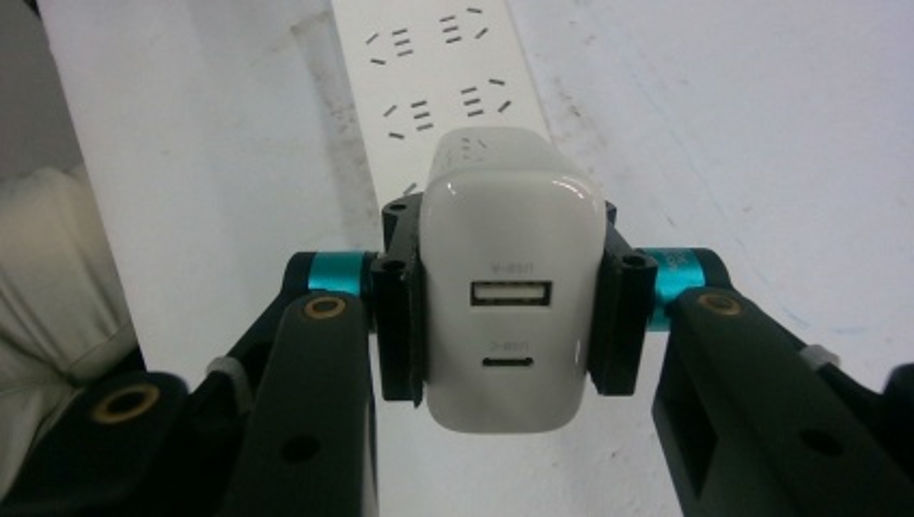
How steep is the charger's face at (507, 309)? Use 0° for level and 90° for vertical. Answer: 36°.
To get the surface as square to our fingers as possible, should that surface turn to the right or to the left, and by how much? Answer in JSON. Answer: {"turn": "right", "degrees": 5}
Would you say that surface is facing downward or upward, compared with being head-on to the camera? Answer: Down.
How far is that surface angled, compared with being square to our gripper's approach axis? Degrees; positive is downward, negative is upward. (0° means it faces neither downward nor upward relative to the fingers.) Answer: 7
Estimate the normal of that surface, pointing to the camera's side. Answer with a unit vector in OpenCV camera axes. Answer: (-0.08, 0.42, -0.90)
